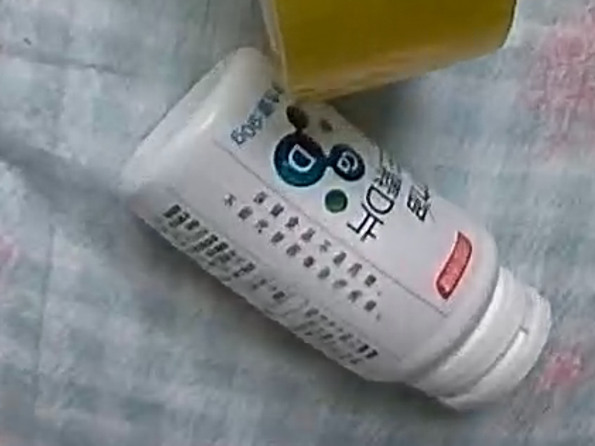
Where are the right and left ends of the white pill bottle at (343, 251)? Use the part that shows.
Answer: (530, 373) and (166, 113)
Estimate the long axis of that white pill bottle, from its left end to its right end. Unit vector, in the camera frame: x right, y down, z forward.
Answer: [0.74, 0.59, 0.31]
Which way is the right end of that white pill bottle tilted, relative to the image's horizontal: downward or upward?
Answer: Down.
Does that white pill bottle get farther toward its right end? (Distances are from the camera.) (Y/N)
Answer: Y
